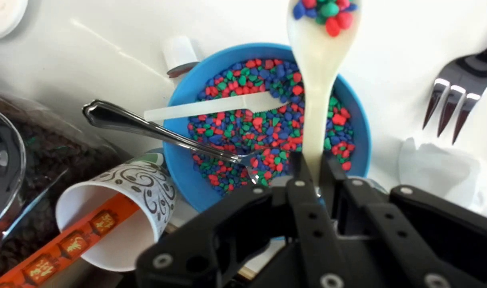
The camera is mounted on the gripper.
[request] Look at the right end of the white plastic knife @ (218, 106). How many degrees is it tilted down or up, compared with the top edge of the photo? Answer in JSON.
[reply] {"direction": "up", "degrees": 7}
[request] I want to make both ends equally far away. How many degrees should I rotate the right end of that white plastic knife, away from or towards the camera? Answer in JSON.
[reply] {"turn": "towards", "degrees": 10}
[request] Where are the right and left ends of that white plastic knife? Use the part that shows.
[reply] (288, 98) and (143, 115)
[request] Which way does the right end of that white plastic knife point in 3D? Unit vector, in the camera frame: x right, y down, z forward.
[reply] (0.96, -0.15, 0.23)
